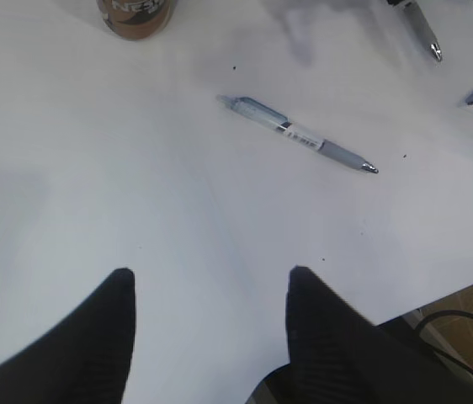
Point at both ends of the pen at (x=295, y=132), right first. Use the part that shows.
(x=377, y=174) and (x=219, y=93)

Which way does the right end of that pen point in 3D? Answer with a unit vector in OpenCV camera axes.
(0.89, 0.45, 0.10)

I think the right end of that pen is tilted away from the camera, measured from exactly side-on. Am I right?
Yep

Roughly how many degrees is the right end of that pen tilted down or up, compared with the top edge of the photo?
Down by 27 degrees

